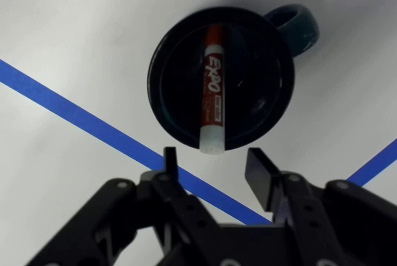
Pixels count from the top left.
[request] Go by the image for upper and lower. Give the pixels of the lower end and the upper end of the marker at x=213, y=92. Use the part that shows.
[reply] x=211, y=154 and x=214, y=25
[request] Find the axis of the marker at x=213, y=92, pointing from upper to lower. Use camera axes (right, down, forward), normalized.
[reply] [-0.04, 0.93, -0.36]
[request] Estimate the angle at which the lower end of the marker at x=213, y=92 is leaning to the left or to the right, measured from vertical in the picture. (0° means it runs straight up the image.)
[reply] Left by 1°.
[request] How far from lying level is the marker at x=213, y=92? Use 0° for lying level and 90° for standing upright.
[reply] 49°.
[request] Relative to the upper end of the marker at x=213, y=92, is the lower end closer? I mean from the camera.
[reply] Yes.
